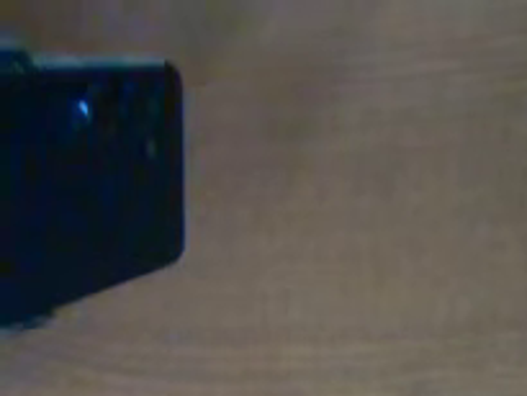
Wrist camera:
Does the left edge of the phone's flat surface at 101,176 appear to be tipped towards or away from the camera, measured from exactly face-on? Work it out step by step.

Normal (right, down, forward): (0.86, 0.17, -0.47)
Result: Towards.

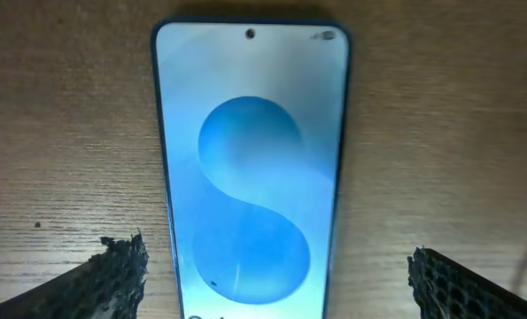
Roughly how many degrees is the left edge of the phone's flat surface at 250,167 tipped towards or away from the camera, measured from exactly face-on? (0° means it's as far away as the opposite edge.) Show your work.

Normal (right, down, forward): (-0.10, 0.33, -0.94)
Result: 9° away.

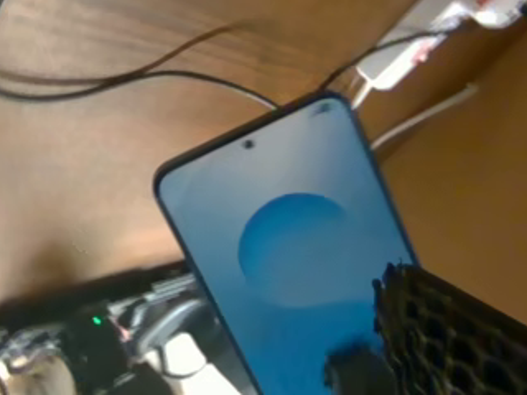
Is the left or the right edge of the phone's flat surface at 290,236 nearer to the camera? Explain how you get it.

Normal (right, down, forward): (0.22, 0.36, -0.91)
Result: Left.

